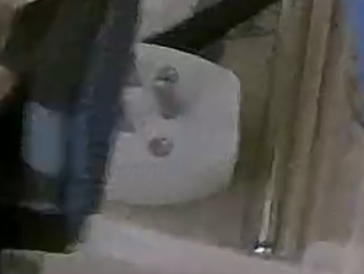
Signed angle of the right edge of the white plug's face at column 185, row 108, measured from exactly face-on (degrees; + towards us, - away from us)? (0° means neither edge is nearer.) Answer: 1
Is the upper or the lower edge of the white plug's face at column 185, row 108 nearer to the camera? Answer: Lower
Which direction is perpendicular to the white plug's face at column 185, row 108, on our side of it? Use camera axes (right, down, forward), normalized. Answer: (-0.02, -0.29, -0.96)
